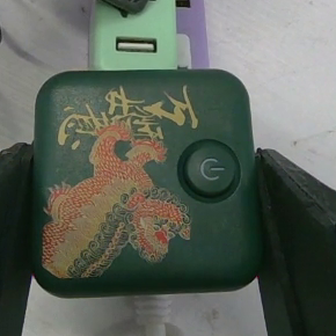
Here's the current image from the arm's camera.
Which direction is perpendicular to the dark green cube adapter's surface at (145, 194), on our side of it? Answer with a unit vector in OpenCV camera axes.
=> [0.05, -0.18, -0.98]
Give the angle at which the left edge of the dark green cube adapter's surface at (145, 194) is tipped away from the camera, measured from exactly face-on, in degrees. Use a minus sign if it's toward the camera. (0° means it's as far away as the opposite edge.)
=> -1
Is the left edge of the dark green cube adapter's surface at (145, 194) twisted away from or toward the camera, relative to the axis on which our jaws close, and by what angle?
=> toward by 1°
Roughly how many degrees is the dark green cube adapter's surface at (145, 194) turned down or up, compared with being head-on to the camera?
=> up by 8°
